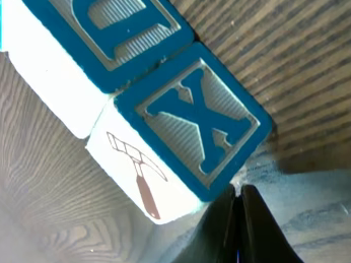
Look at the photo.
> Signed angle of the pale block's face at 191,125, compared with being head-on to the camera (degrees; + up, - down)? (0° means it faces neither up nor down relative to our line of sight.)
16
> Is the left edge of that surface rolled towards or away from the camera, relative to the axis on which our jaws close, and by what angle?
29° towards
